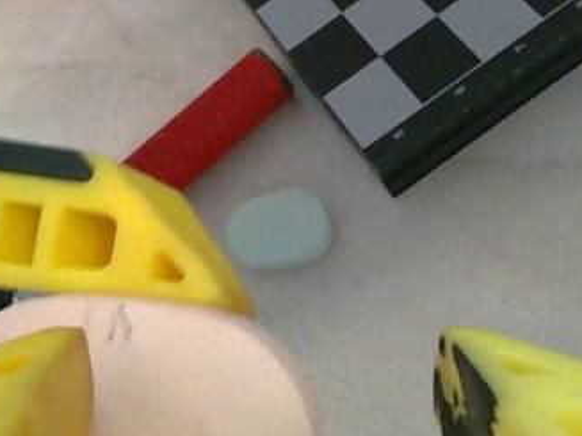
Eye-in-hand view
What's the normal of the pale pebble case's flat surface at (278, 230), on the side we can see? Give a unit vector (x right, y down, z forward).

(-0.27, -0.26, -0.93)

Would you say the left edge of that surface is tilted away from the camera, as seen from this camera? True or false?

true

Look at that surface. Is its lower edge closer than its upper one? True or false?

true

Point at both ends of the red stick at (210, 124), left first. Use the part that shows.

(139, 180) and (281, 69)

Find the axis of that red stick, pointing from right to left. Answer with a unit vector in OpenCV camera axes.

(-0.79, 0.62, 0.02)

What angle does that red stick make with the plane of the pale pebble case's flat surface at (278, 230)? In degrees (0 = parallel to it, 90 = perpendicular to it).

2°

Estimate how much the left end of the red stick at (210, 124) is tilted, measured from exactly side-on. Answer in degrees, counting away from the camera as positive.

2

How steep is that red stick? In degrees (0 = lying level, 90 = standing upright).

2°

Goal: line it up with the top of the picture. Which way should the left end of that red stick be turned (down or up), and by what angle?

turn it 38° up

